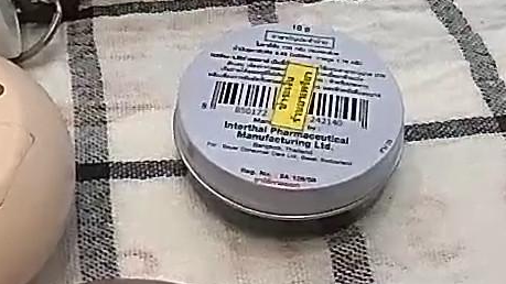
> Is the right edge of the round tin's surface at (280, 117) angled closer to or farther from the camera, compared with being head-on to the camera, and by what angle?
3 degrees farther
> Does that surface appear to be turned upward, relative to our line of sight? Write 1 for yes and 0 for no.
1
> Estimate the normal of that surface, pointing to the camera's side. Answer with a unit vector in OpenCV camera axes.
[0.01, -0.62, -0.79]
